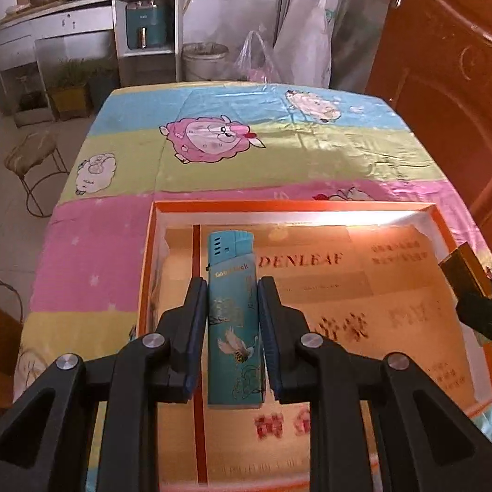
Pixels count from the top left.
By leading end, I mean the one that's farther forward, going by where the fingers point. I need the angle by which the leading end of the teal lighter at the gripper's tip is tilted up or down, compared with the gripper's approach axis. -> 38 deg up
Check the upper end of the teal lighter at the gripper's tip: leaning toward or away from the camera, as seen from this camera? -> away
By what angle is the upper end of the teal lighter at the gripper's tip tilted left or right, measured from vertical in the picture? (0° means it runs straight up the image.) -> 1 deg left
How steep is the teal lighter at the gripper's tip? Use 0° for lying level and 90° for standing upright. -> 5 deg
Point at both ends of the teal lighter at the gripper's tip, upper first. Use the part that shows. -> <233, 230> and <237, 408>
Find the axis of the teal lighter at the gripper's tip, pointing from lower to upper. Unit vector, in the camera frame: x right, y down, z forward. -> (-0.04, -0.87, 0.49)
